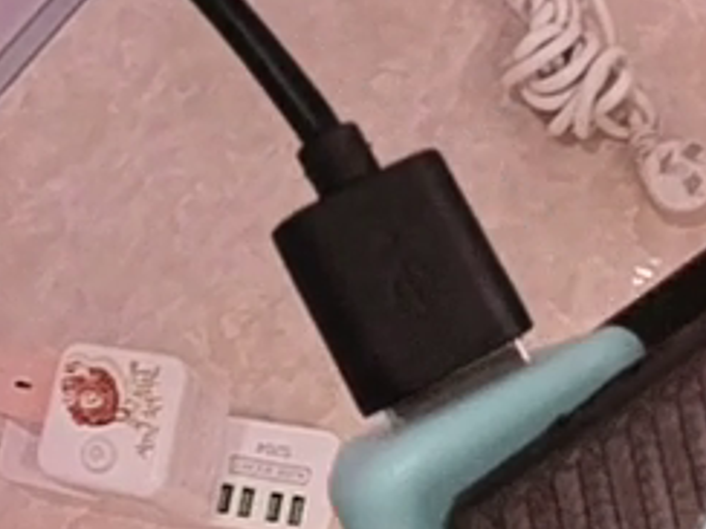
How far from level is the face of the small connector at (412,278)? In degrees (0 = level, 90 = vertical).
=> 20 degrees
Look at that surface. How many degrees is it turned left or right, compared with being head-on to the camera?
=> Right by 5 degrees
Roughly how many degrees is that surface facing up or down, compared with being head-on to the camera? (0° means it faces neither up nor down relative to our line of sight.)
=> Up by 7 degrees
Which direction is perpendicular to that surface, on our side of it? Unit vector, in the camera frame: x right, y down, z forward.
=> [0.02, -0.14, -0.99]
